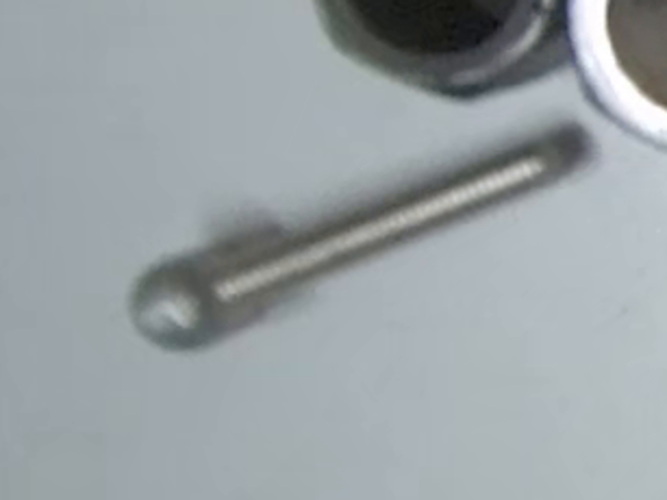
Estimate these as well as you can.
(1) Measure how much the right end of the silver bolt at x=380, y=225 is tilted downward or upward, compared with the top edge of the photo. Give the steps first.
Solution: Ends: right x=588, y=143; left x=133, y=322
Result: Up by 21°
